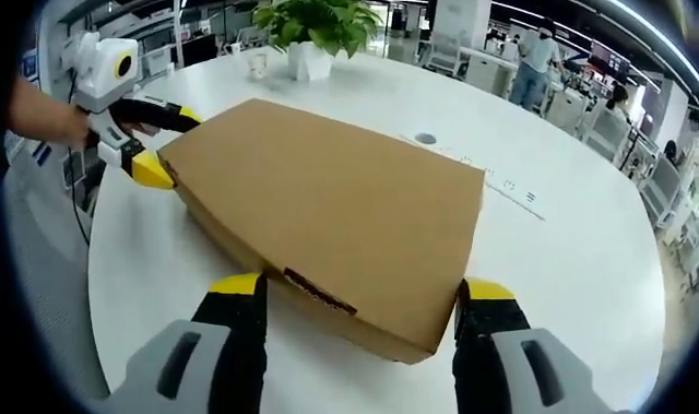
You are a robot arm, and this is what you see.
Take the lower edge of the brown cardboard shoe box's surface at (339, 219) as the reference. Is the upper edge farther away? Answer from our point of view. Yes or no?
Yes
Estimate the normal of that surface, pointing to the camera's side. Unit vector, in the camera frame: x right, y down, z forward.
(0.02, -0.67, -0.74)
